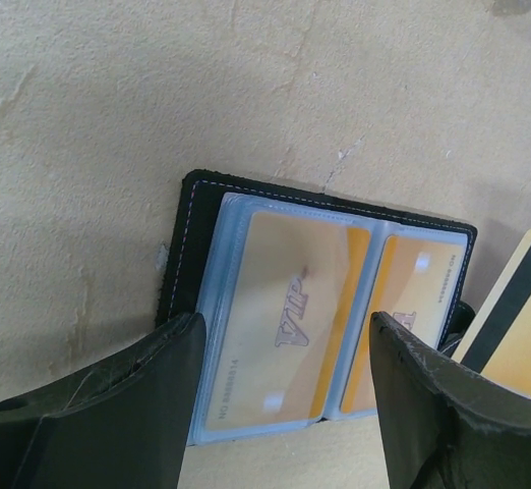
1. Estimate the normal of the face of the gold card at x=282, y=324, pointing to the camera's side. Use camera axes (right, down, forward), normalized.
(0.44, 0.26, -0.86)
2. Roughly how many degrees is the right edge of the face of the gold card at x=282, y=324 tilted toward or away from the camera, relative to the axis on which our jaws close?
away by 31 deg
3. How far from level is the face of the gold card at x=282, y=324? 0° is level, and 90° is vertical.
1 deg
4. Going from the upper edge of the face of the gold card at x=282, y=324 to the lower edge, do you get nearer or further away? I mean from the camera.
further away
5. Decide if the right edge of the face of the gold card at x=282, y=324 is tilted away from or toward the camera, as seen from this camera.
away
